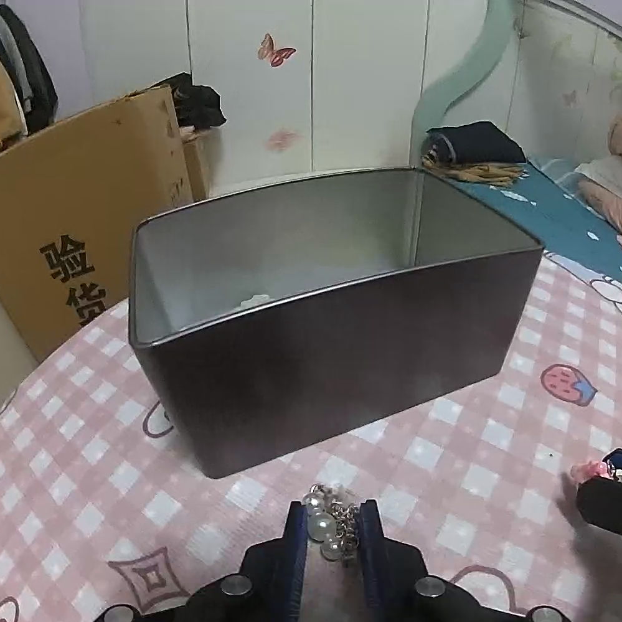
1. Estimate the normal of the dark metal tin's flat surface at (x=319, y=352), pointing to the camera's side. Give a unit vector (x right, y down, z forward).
[0.36, 0.56, -0.75]
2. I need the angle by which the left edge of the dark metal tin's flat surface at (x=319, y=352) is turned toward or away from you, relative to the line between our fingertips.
23 deg toward
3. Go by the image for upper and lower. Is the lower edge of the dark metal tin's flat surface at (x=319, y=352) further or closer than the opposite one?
further
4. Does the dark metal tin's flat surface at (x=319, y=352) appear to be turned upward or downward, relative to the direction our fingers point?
down
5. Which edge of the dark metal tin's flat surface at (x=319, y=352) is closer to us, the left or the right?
left
